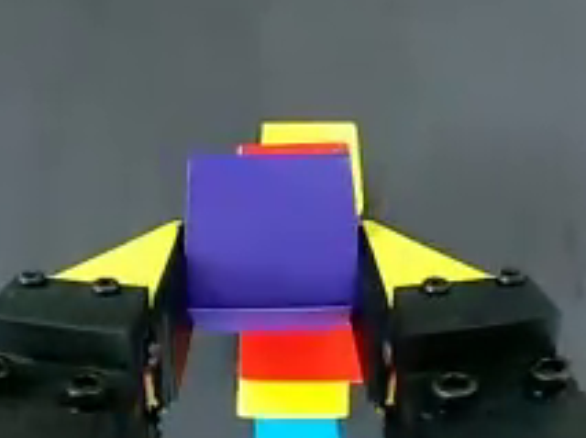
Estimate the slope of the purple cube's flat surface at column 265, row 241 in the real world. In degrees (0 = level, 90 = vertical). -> 7°.
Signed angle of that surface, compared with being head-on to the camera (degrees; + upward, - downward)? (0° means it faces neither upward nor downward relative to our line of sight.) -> 20
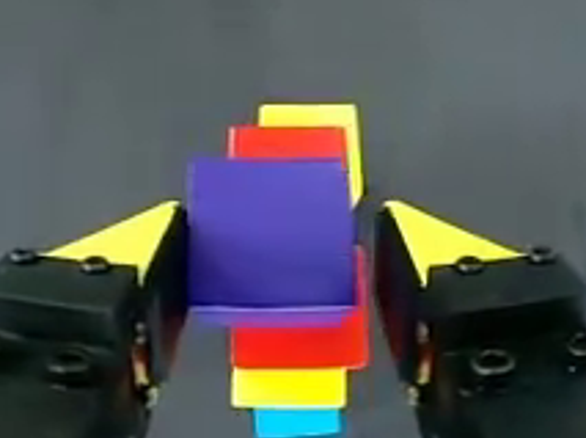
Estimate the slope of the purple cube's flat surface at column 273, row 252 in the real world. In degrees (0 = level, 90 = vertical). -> 2°.
